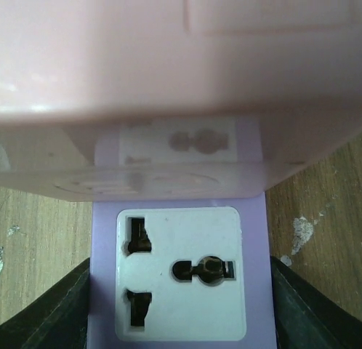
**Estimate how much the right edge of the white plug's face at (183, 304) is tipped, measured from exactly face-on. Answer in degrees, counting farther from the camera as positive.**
-3

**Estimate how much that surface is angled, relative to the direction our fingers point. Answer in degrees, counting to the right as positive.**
-4

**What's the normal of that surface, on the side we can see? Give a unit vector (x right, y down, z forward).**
x=-0.06, y=-0.25, z=-0.97

